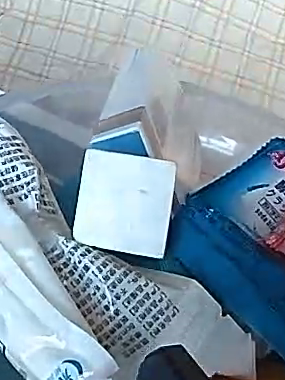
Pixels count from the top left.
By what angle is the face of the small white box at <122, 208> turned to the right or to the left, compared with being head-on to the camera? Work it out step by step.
Normal (right, down, forward): x=0.03, y=-0.11, z=-0.99
Result: 0 degrees.
